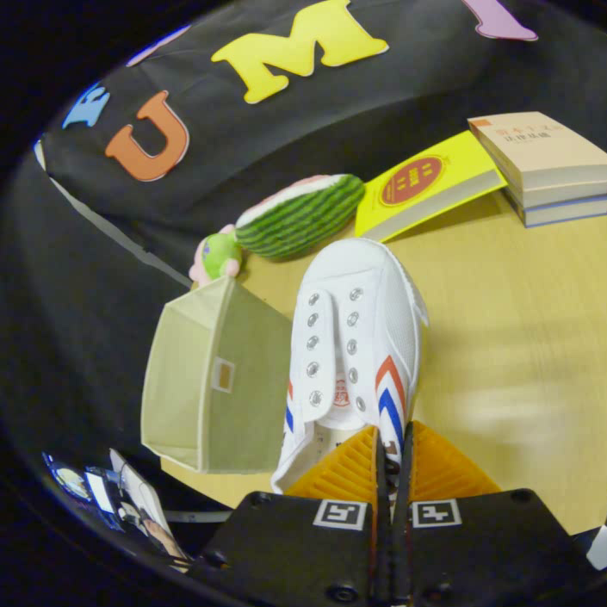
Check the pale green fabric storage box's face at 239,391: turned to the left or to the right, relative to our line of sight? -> to the right
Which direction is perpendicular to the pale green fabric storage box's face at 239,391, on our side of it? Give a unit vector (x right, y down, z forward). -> x=0.83, y=-0.20, z=-0.52
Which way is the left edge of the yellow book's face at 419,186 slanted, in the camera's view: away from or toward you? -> away from me
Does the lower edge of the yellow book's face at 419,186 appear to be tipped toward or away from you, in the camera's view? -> toward me
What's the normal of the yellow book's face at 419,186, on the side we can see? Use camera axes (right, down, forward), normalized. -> x=-0.81, y=-0.36, z=-0.46
